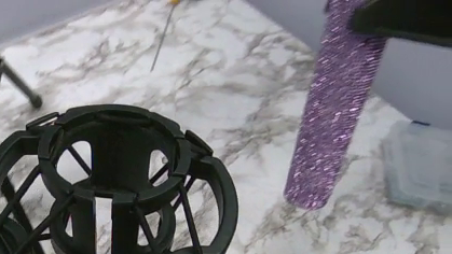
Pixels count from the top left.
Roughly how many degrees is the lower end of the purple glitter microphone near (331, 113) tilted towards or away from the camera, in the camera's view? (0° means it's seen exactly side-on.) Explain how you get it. Ends: lower (305, 208); upper (363, 0)
Axis, upper to lower (right, down, forward): (-0.07, 0.91, 0.40)
Result: 22 degrees away from the camera
